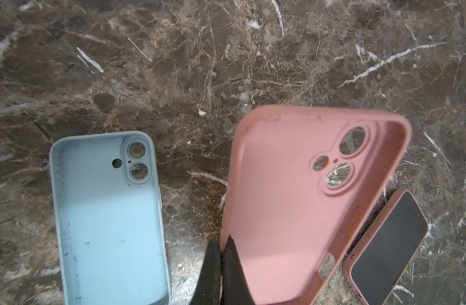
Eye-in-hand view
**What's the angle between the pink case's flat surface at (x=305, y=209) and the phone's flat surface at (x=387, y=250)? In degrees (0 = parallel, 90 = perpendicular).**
31°

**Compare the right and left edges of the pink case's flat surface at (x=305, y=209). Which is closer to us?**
the left edge

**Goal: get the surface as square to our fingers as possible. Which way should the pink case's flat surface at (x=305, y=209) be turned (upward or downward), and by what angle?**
0°

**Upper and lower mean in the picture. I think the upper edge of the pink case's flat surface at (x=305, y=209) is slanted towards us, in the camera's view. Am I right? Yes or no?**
yes

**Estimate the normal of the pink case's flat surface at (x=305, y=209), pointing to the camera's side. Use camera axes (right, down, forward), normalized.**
[0.16, 0.45, -0.88]

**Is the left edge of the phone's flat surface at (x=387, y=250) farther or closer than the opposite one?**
closer

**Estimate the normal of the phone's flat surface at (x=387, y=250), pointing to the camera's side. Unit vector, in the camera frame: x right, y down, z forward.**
[0.34, -0.05, -0.94]

